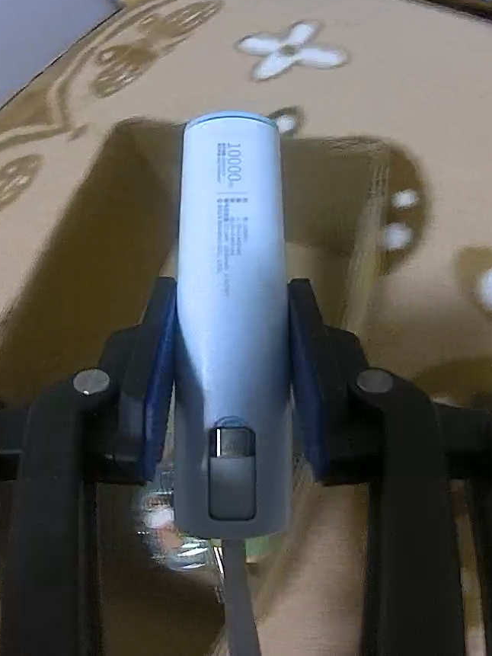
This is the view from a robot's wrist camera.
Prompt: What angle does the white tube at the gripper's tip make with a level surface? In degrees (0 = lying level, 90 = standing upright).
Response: 10°

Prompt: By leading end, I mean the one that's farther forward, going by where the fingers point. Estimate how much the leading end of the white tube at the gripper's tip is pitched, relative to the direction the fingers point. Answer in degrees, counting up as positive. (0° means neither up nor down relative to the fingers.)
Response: 46

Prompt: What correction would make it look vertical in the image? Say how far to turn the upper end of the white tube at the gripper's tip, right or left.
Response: 0°

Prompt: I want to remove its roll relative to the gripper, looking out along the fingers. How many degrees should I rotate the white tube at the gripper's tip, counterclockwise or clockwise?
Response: 0°

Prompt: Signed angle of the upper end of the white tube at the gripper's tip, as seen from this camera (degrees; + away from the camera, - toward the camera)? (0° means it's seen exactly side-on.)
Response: 13

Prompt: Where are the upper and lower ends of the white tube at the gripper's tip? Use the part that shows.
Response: 232,113 and 230,539

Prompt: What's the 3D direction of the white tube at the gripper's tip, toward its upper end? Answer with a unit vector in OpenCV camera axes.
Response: x=0.00, y=-0.98, z=0.18

